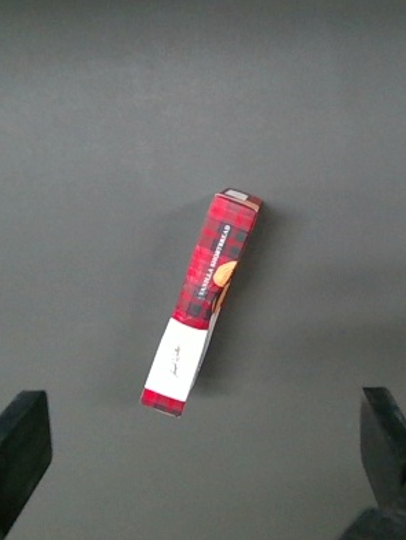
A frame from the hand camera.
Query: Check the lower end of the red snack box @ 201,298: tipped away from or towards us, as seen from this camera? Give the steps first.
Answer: Ends: lower 161,411; upper 240,191
Axis, upper to lower (right, down, forward): [-0.32, 0.91, 0.25]
Result: Away.
